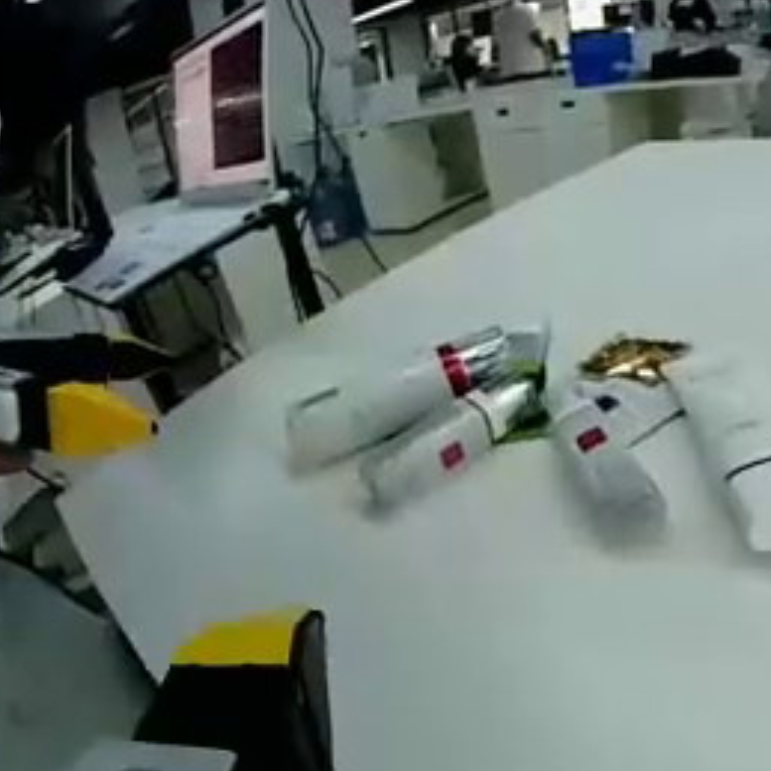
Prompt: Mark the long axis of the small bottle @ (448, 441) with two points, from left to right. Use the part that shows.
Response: (359, 493) and (538, 388)

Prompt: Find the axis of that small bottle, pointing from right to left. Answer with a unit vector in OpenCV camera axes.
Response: [-0.86, 0.43, -0.29]

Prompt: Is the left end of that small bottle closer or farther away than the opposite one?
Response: closer

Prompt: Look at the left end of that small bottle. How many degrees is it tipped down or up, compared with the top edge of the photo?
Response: down by 31 degrees

